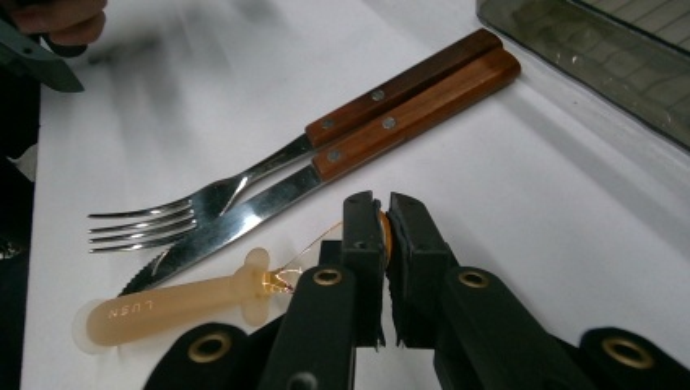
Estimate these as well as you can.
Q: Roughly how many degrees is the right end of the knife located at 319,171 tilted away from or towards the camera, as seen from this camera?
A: towards the camera by 5°
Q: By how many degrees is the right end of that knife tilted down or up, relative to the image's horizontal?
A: up by 31°
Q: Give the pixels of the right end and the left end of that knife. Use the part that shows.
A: 513,54 and 120,293
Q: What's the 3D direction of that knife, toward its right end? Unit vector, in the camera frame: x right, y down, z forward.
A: x=0.86, y=-0.52, z=-0.03
